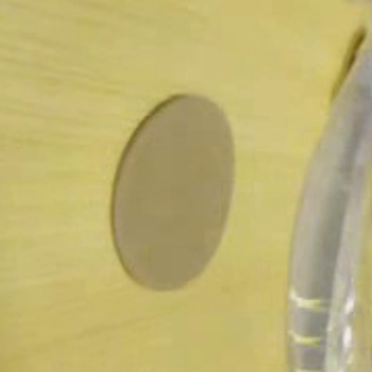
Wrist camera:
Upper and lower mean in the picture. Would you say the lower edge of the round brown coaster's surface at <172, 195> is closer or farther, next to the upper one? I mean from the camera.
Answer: farther
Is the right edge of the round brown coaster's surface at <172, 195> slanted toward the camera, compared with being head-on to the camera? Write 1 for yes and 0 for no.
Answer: 0
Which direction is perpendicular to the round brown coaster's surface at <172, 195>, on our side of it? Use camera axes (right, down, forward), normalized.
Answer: (0.82, 0.11, -0.56)
